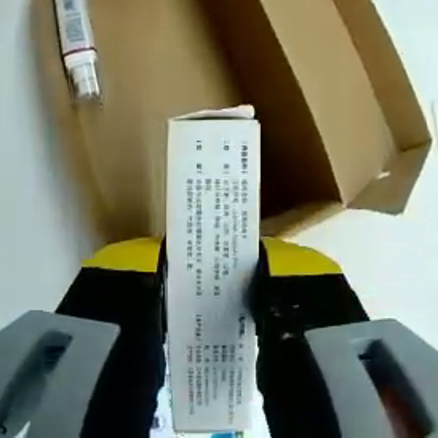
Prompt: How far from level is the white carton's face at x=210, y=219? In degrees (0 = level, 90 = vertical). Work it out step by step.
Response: Normal (right, down, forward): (0.06, 0.15, -0.99)
Up: (0.22, 0.06, -0.97)
Result: 11 deg

